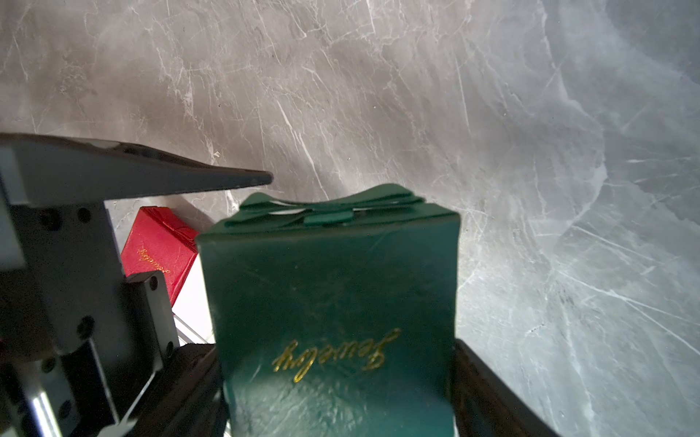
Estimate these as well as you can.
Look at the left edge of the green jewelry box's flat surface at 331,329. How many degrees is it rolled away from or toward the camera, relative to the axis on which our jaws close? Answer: 4° toward
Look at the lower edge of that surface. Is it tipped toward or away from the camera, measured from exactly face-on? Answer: away
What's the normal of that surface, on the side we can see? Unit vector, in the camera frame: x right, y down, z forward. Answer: (0.09, 0.17, -0.98)
